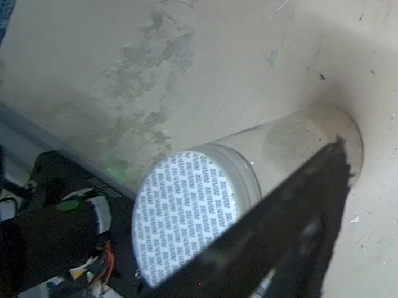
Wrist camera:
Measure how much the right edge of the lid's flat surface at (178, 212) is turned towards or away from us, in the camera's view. 54° towards
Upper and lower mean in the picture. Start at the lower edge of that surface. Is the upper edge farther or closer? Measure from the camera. closer
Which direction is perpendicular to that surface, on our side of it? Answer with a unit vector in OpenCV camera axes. (-0.78, 0.18, -0.60)
